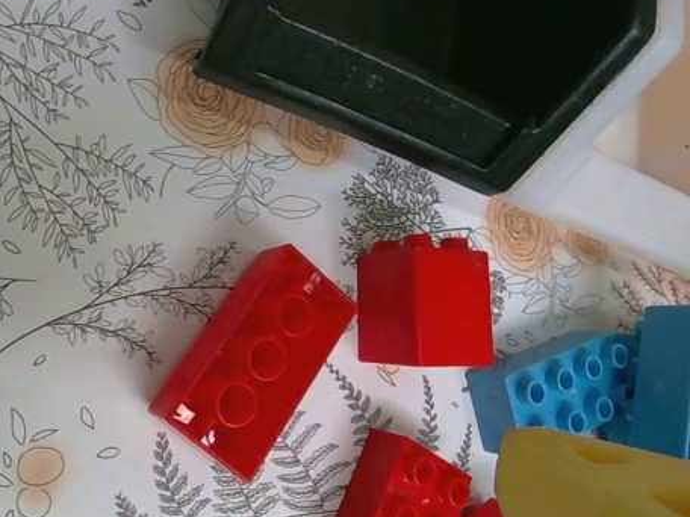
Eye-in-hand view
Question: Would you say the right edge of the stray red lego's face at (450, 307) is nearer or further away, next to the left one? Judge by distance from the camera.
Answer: Further away.

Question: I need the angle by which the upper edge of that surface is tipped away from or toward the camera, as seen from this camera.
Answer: 4 deg away from the camera.

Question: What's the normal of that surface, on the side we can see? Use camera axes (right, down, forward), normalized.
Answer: [0.53, -0.12, -0.84]

